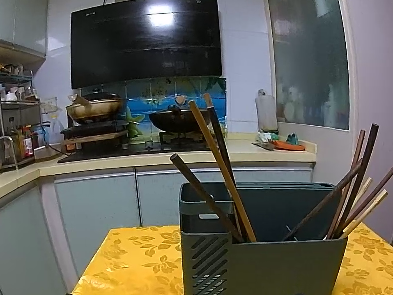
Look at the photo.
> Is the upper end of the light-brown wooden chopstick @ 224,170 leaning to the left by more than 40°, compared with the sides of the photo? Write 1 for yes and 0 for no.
0
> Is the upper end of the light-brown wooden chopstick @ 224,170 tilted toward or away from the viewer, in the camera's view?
toward
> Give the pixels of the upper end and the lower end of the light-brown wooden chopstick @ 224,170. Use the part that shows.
190,101 and 254,242
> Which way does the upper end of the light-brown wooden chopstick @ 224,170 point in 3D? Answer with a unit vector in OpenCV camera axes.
x=-0.43, y=-0.89, z=-0.15
